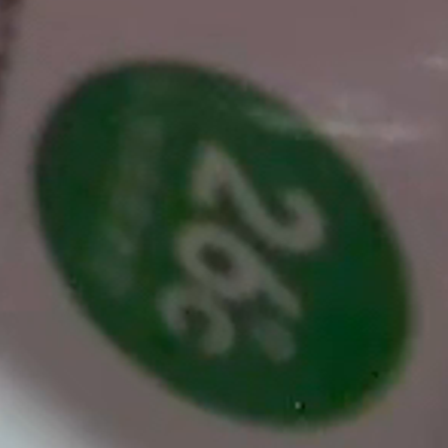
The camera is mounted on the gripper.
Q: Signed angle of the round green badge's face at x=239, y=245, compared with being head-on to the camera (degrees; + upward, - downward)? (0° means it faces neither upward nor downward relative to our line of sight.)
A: -28
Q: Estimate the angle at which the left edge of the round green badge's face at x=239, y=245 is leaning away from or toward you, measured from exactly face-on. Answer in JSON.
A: {"direction": "away", "degrees": 21}
